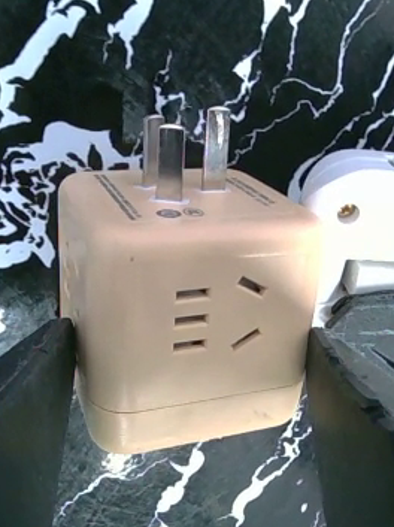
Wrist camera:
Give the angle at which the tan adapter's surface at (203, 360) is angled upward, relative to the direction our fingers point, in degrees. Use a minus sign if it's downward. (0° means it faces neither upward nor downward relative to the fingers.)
28
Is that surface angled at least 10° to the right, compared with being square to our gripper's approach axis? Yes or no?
yes
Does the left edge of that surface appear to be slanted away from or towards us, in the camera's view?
towards
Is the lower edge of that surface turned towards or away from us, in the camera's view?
away
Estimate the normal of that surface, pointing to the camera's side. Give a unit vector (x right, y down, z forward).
(0.33, 0.34, -0.88)
